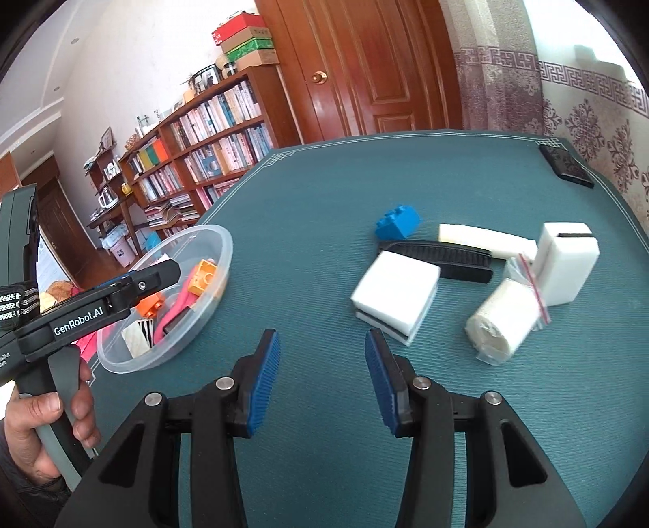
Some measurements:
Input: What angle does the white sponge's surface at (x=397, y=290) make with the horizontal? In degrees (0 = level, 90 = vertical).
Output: 2°.
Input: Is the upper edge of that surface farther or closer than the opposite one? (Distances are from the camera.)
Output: Farther.
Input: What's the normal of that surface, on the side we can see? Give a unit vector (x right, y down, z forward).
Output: (-0.28, -0.68, -0.68)
